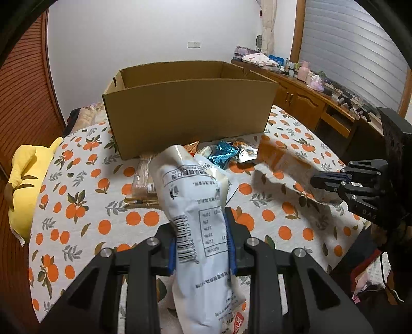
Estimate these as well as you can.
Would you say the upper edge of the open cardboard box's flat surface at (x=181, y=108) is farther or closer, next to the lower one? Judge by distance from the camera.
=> Closer.
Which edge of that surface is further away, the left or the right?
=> Right.
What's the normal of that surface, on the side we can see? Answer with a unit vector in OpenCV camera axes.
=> x=0.38, y=0.70, z=-0.60
